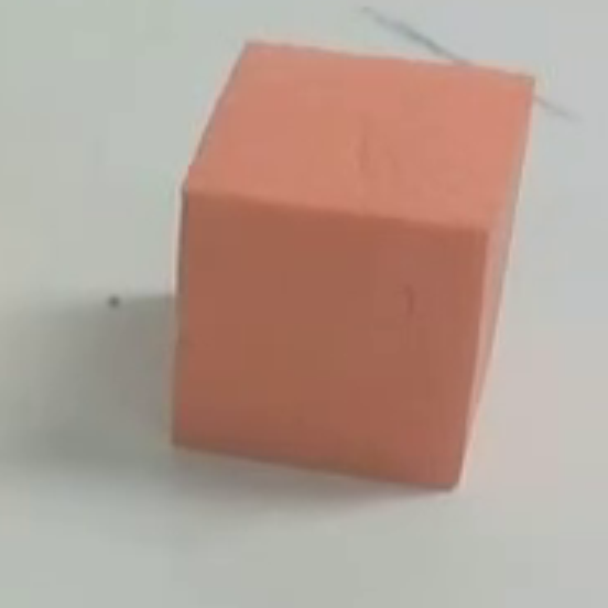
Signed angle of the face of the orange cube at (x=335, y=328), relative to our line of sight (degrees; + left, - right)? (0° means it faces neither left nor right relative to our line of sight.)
11
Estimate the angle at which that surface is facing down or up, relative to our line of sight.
Down by 36°
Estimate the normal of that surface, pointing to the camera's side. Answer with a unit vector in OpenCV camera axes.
x=-0.16, y=0.57, z=-0.81
